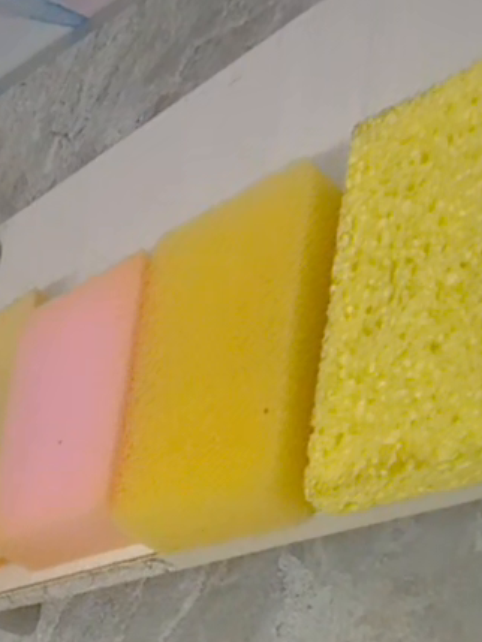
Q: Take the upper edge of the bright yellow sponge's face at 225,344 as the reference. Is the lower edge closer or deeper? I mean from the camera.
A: Closer
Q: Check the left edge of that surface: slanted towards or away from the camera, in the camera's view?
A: Away
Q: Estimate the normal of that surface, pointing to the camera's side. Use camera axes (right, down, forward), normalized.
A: x=-0.59, y=-0.48, z=-0.65
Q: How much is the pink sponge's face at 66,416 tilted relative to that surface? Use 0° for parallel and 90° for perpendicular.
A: 2 degrees
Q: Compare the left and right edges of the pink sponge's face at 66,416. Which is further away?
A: Left
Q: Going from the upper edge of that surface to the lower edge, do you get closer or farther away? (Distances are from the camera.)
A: Closer
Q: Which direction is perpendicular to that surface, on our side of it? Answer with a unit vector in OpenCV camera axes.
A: x=-0.62, y=-0.46, z=-0.64
